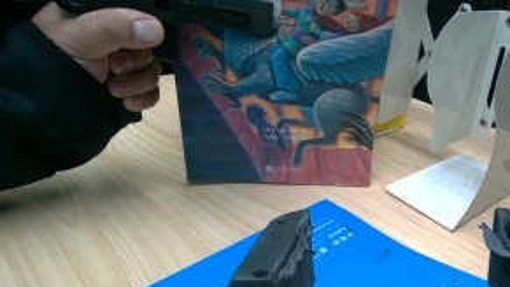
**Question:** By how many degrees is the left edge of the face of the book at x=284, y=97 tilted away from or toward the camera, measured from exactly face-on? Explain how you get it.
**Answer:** Normal (right, down, forward): (-0.10, 0.37, -0.92)
Result: 2 degrees away.

